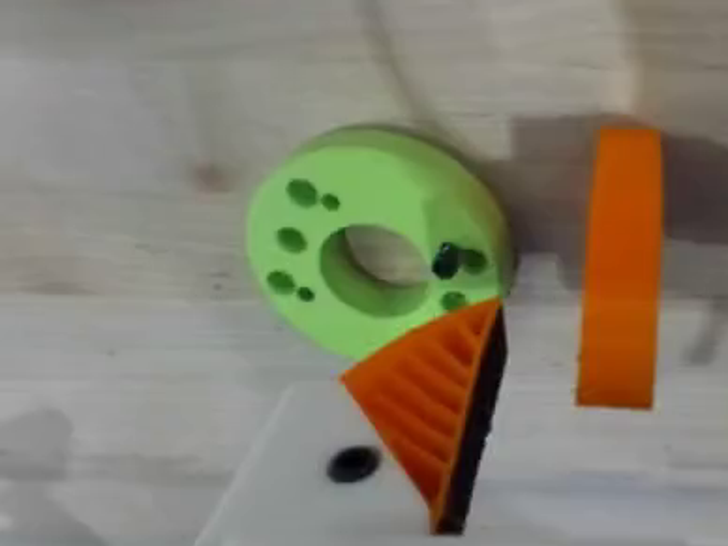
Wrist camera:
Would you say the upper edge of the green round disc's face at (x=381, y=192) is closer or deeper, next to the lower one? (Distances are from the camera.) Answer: closer
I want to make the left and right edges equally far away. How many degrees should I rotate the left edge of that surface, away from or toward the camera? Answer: turn it toward the camera by 20°
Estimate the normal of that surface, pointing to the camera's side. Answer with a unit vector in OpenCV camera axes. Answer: (-0.33, 0.53, -0.78)
